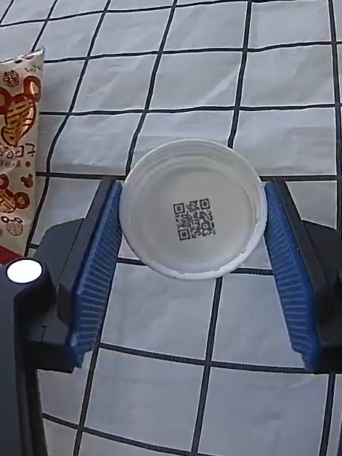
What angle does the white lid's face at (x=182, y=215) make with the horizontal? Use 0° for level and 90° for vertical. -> 23°.
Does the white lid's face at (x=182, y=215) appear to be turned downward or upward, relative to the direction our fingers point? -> Up.
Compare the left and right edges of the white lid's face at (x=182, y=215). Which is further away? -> Left.
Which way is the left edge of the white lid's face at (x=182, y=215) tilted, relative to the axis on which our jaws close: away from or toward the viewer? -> Away.
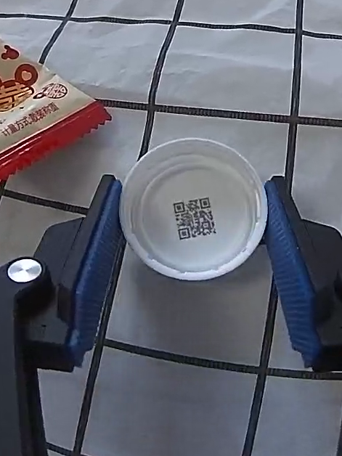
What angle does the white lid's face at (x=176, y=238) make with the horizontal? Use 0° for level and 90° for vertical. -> 14°.
